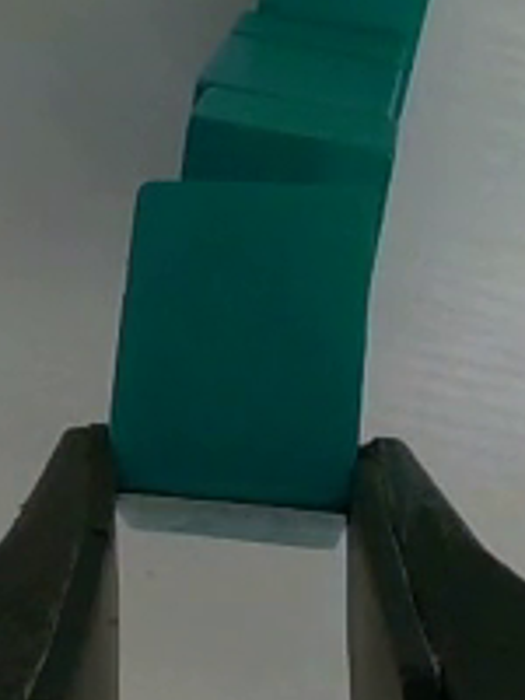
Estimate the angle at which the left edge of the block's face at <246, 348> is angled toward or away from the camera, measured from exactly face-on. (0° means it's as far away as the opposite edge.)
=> away by 2°
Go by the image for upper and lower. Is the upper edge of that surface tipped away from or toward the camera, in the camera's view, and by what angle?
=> away by 14°
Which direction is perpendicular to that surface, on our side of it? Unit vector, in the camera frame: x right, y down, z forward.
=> [-0.02, -0.24, -0.97]
